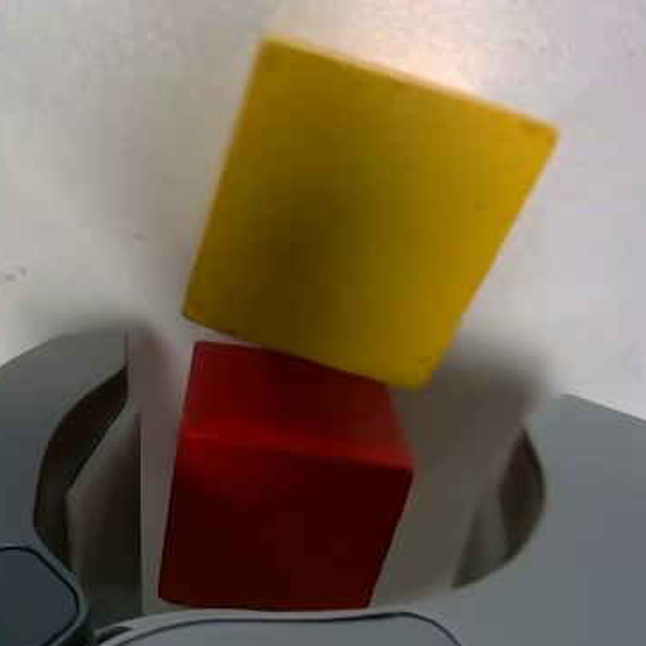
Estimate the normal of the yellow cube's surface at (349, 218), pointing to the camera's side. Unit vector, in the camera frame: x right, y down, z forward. [0.03, 0.40, -0.91]
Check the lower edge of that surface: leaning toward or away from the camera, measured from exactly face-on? away from the camera
